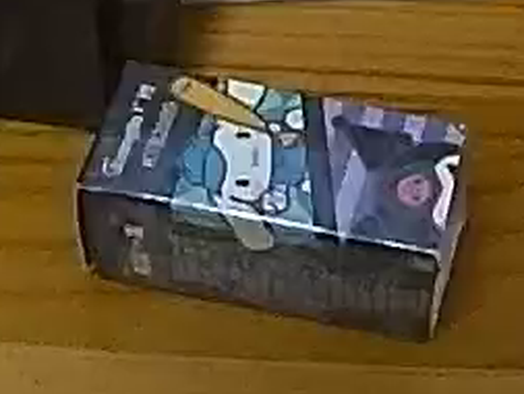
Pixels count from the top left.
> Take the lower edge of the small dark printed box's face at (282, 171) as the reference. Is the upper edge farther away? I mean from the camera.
Yep
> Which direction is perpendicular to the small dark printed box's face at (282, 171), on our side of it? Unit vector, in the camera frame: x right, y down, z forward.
[-0.04, -0.61, -0.79]
